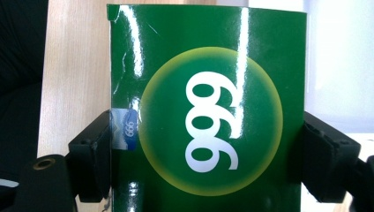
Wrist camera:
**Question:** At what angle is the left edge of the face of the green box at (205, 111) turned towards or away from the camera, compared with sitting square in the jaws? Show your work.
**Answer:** Normal (right, down, forward): [0.03, 0.07, -1.00]
Line between the fingertips: [1.00, 0.01, 0.01]
Result: 2 degrees towards

